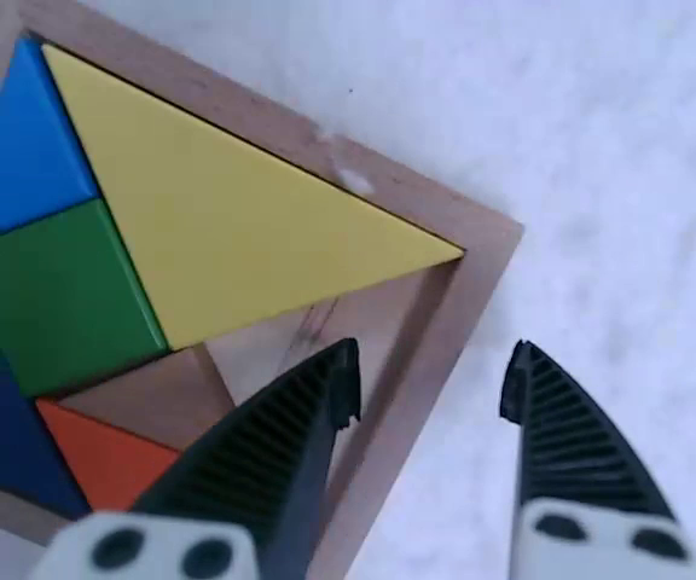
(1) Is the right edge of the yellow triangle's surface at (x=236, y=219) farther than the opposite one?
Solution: No
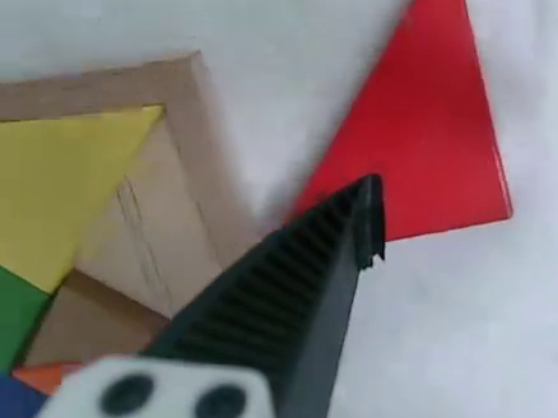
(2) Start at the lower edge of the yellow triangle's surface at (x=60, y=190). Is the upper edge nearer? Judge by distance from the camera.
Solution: Yes
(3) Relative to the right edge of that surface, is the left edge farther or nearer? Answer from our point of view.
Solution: Farther
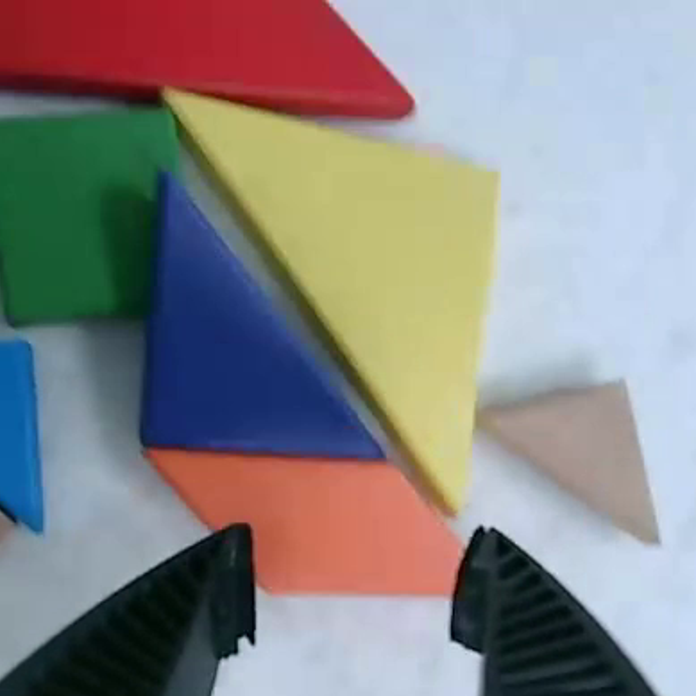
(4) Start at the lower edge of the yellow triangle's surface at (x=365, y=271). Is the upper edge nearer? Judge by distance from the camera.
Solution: No
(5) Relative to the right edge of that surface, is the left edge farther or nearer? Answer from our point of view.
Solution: Nearer
